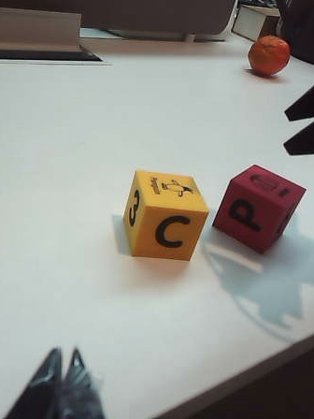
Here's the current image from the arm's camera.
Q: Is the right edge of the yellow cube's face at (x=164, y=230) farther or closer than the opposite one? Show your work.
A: Normal (right, down, forward): [0.15, 0.59, -0.79]
Result: Farther.
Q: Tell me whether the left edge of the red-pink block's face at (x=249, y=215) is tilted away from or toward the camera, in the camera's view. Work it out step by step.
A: Normal (right, down, forward): [-0.57, 0.32, -0.76]
Result: Away from the camera.
